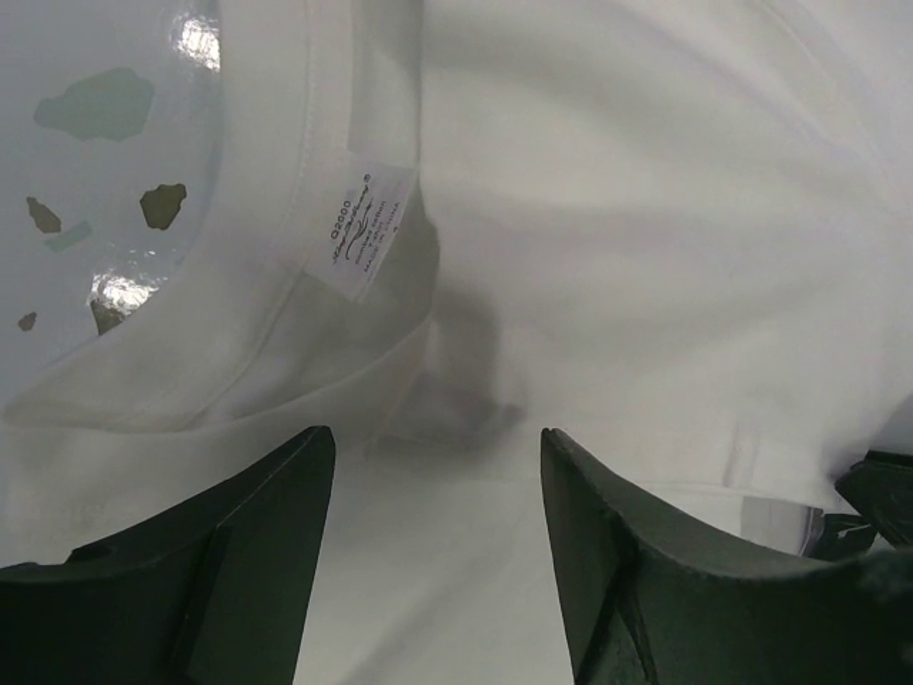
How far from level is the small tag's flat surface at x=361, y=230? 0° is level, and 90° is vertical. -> 1°.
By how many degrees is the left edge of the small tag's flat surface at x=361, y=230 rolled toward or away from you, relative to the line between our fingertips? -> 14° toward me.
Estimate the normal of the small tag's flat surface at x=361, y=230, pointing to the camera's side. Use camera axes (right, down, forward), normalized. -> x=0.24, y=0.27, z=-0.93
